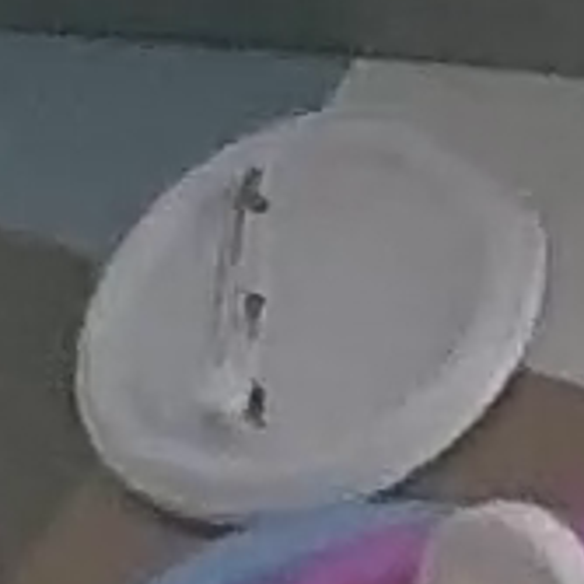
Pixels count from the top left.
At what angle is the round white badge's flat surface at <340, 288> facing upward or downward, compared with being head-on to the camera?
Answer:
Up by 38°
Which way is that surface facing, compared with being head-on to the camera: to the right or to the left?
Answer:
Left
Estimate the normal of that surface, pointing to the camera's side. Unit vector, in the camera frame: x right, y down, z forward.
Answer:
[-0.37, -0.57, -0.73]
